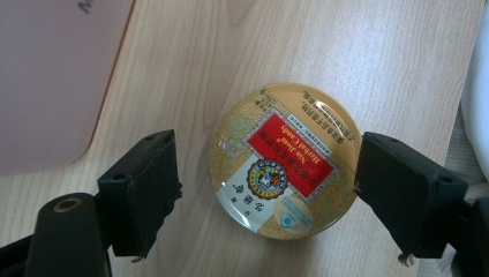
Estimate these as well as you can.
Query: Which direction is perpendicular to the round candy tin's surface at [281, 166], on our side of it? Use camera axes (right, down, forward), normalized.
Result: x=-0.07, y=-0.03, z=-1.00
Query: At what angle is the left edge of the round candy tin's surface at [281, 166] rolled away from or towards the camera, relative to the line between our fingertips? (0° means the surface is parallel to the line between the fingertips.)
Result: away from the camera by 4°
